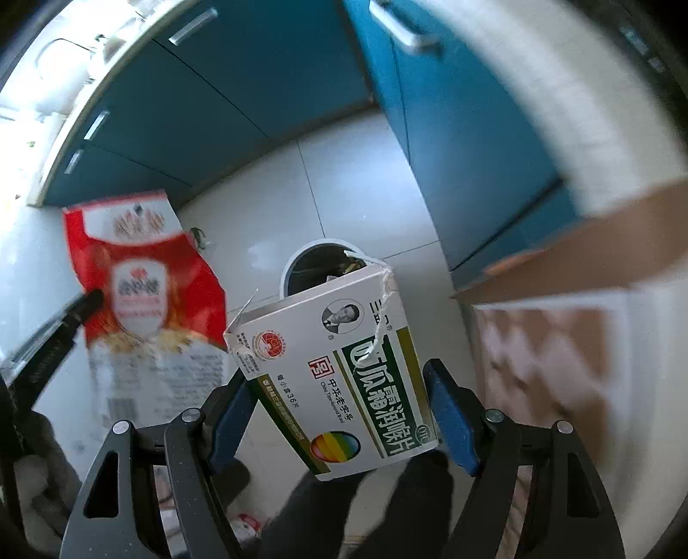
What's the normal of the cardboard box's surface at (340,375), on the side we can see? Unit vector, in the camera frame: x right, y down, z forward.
[0.04, 0.19, -0.98]

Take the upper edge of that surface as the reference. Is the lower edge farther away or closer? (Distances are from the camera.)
farther away

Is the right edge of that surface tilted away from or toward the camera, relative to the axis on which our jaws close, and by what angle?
2° away from the camera

